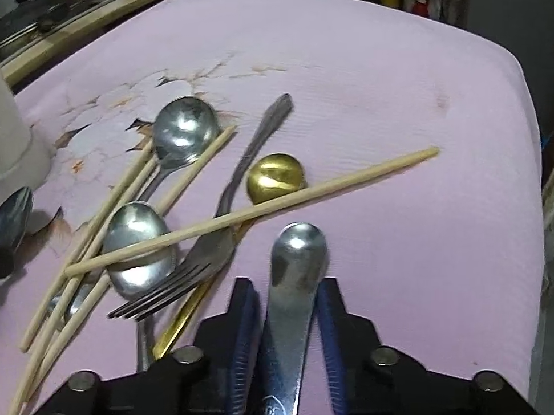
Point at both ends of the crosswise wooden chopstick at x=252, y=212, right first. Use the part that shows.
x=439, y=150 and x=65, y=273
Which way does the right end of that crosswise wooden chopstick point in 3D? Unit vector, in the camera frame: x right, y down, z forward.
x=0.93, y=-0.31, z=0.19
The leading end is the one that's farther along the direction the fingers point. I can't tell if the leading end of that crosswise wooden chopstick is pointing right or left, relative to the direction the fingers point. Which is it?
right
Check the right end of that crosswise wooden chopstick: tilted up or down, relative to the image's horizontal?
up
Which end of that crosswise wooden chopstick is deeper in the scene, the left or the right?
the right end
